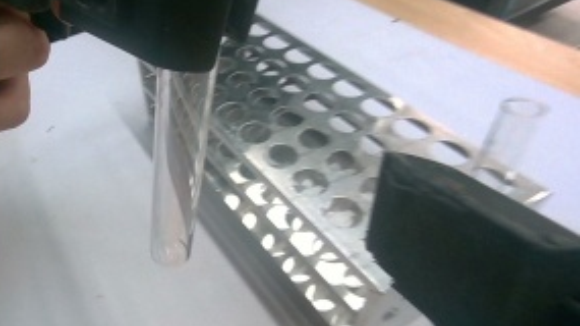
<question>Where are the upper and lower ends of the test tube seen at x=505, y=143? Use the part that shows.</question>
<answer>x=524, y=98 and x=486, y=185</answer>
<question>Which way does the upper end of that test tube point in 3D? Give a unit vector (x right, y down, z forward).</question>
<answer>[-0.01, -0.72, -0.69]</answer>
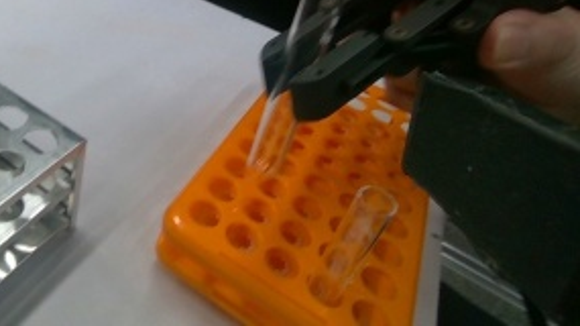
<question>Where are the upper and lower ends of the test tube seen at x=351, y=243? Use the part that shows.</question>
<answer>x=383, y=188 and x=318, y=299</answer>
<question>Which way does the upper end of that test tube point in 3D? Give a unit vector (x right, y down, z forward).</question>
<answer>[0.21, -0.62, -0.75]</answer>
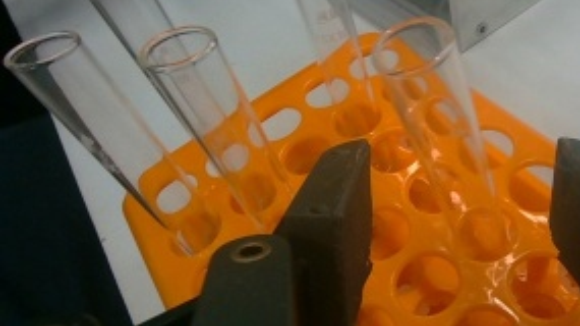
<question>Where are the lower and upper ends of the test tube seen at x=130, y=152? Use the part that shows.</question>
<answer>x=211, y=242 and x=29, y=40</answer>
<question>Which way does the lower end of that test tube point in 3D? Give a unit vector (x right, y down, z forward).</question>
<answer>[0.31, 0.66, 0.68]</answer>
